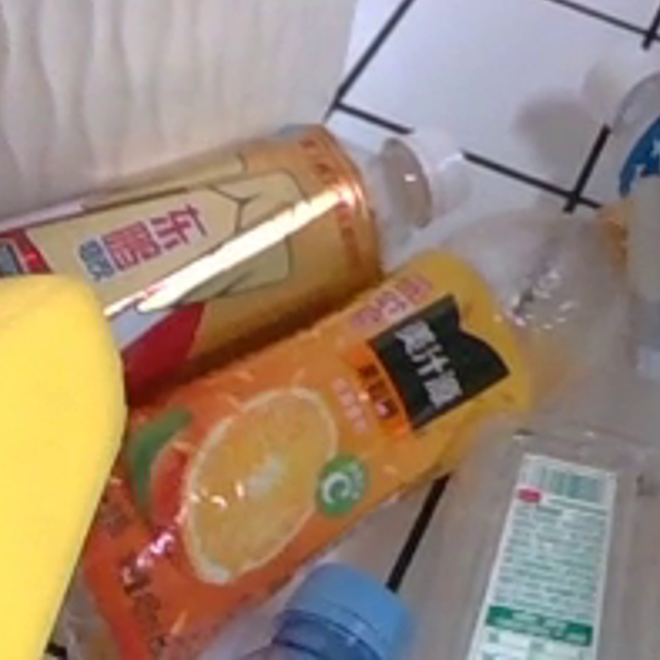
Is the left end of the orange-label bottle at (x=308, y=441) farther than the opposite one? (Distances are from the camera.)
nope
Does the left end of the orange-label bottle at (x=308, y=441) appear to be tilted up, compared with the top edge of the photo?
nope
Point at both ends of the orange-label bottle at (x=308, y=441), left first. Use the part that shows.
(x=87, y=603) and (x=498, y=302)
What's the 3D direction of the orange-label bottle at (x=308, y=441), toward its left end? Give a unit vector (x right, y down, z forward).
x=-0.79, y=0.51, z=-0.35
